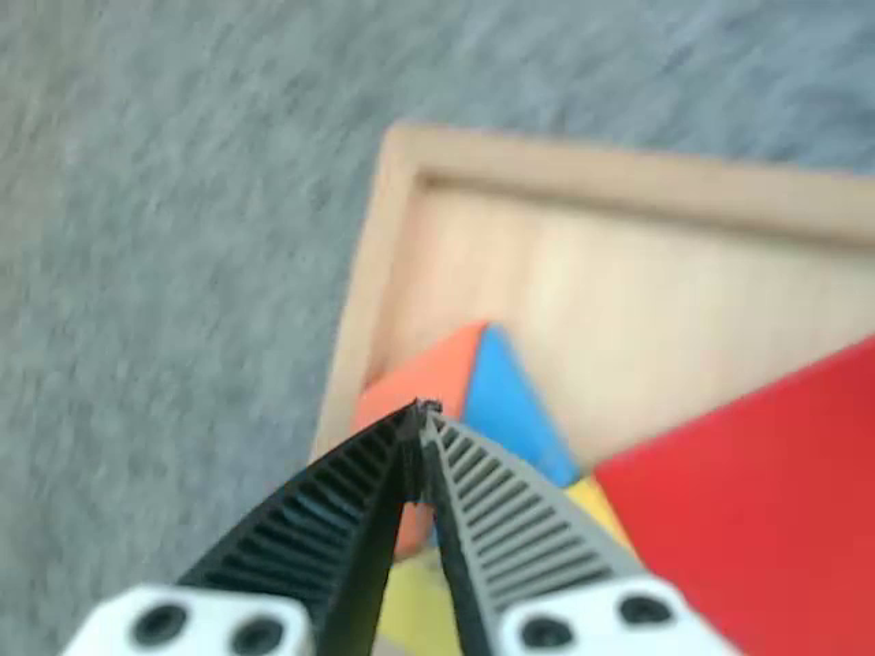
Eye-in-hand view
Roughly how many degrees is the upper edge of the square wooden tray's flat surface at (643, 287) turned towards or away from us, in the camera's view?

6° away

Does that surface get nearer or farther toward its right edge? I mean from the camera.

nearer

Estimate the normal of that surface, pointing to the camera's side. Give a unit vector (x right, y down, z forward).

[-0.47, -0.05, -0.88]

